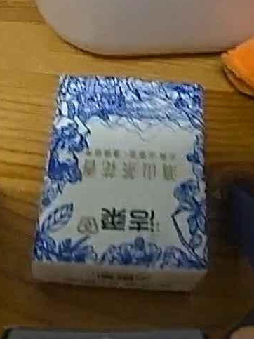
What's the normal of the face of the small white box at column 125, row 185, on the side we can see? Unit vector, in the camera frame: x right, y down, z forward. x=0.06, y=-0.43, z=-0.90
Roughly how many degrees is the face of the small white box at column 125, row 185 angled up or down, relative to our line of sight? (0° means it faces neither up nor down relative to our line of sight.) Up by 24°
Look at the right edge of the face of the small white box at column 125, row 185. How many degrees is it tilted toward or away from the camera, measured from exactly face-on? Away by 3°
